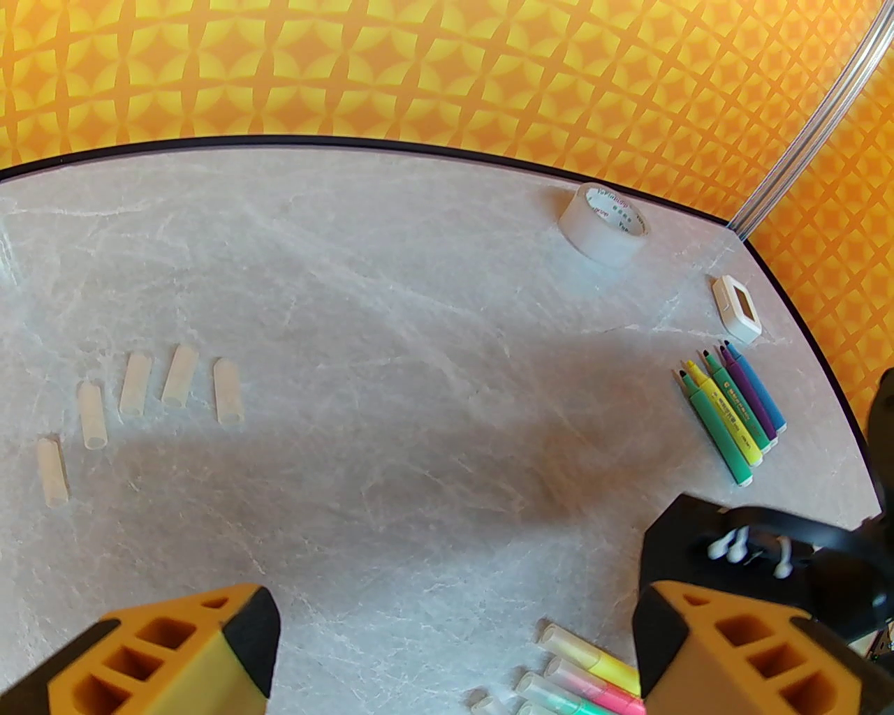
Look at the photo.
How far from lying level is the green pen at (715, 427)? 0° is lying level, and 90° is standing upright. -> 1 degree.
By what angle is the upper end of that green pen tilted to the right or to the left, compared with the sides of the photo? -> 31 degrees to the left.
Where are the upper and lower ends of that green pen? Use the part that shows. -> (680, 370) and (748, 484)
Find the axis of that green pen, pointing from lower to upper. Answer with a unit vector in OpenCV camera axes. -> (-0.42, -0.79, 0.44)
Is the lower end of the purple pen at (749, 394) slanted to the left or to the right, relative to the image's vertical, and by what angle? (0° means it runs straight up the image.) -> 31 degrees to the right.
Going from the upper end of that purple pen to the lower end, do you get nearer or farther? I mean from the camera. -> Nearer.
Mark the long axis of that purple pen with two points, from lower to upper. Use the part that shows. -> (776, 442) and (719, 346)
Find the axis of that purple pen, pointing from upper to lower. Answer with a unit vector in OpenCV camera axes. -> (0.32, 0.78, -0.53)
